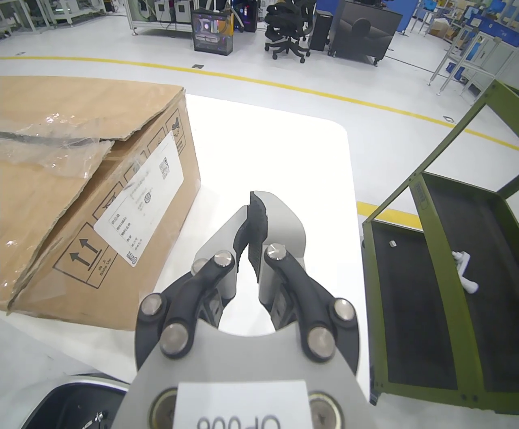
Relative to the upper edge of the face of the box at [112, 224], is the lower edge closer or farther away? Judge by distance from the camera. farther away
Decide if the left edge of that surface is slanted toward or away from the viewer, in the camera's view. toward
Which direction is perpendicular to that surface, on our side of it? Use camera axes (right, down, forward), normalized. x=0.98, y=0.19, z=-0.04
